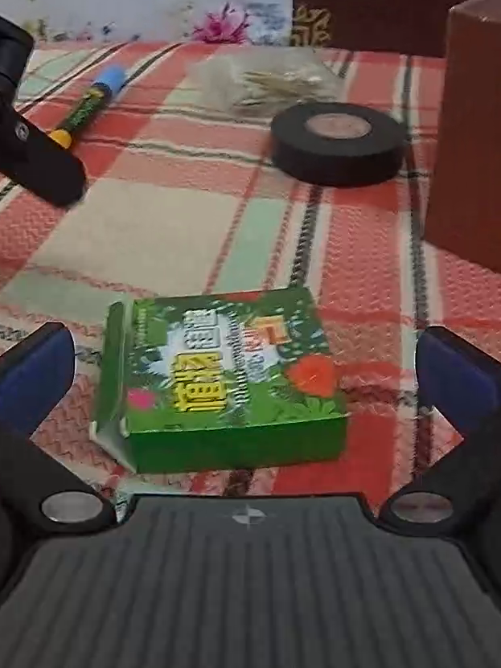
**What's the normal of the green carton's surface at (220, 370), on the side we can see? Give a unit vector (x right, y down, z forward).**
[0.00, -0.74, -0.67]

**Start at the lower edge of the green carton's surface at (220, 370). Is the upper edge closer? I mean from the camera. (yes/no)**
no

